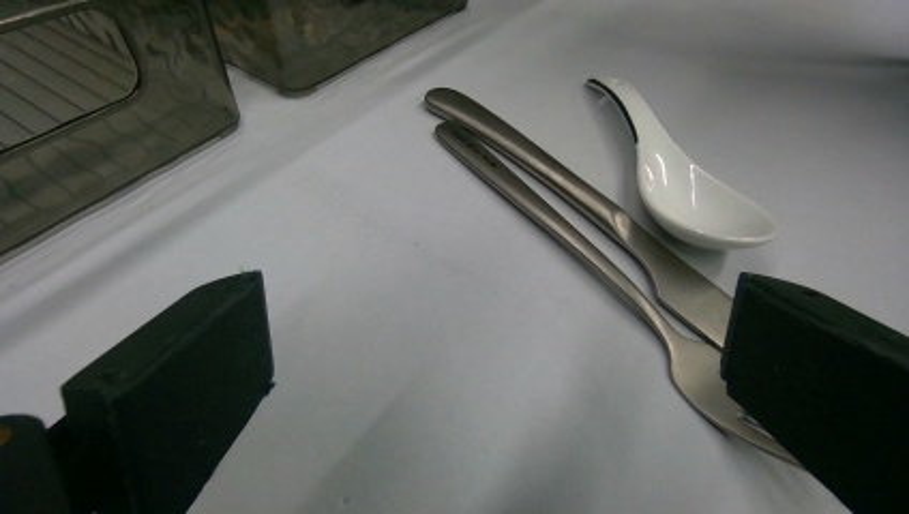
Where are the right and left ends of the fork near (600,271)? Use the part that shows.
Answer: (794,464) and (445,117)
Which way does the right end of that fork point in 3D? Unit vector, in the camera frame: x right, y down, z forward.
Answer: (0.55, 0.68, -0.48)
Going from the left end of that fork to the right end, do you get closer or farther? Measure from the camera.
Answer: closer
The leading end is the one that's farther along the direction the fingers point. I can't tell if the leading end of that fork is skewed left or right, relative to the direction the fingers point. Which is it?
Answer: left
